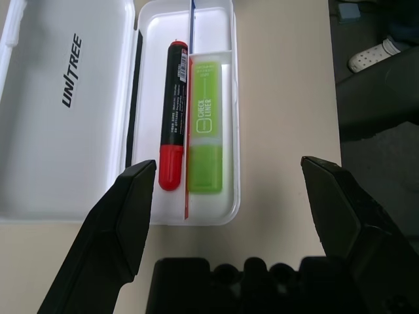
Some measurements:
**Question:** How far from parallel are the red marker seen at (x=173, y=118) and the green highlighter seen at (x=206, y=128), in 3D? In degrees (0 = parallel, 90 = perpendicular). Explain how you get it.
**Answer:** Ends: upper (x=178, y=41); lower (x=169, y=190)
Axis, lower to upper (right, down, forward): [0.03, -0.97, 0.24]
Other ends: upper (x=207, y=61); lower (x=205, y=193)
Other axis, lower to upper: [0.01, -0.97, 0.25]
Result: 1 deg

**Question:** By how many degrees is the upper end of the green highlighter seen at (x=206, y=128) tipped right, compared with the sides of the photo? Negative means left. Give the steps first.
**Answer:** Ends: upper (x=207, y=61); lower (x=205, y=193)
Result: 1

